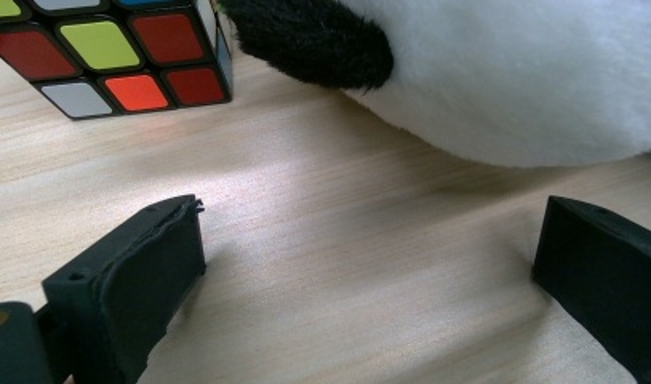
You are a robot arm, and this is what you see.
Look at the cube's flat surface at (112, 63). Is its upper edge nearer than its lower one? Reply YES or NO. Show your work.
Normal (right, down, forward): (0.12, 0.90, -0.43)
Result: YES

